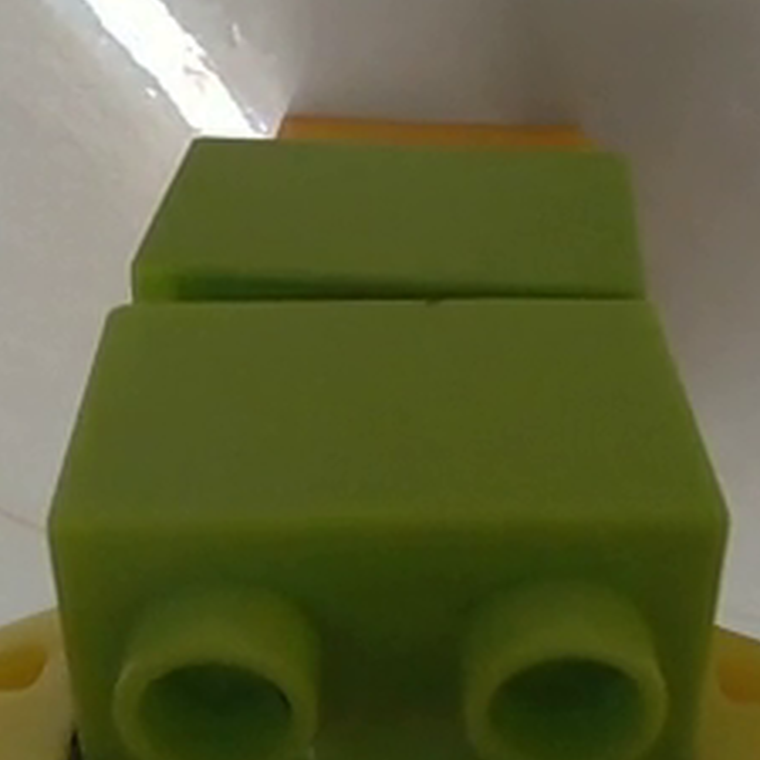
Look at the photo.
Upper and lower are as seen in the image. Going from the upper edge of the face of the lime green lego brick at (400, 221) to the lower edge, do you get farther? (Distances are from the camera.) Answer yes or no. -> No.
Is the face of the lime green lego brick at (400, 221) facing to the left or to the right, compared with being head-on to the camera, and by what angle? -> 0°.
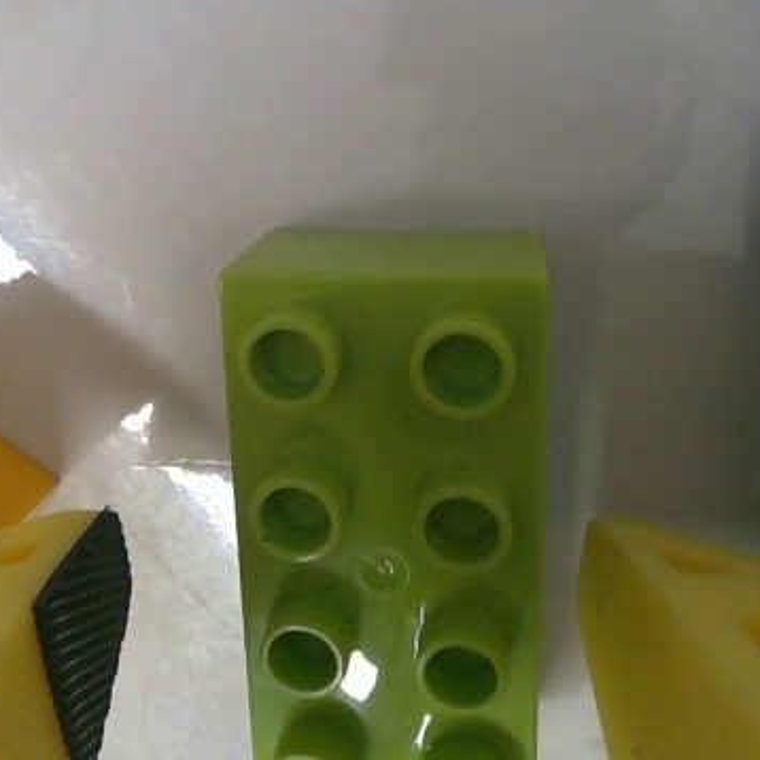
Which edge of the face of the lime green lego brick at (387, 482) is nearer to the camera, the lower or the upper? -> Upper.
